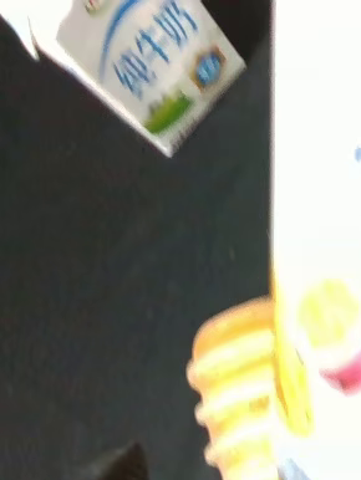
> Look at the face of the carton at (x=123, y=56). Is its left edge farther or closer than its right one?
Closer
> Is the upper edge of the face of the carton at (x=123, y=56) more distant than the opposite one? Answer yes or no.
No
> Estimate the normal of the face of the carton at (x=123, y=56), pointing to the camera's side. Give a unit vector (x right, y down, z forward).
[0.67, 0.45, -0.59]
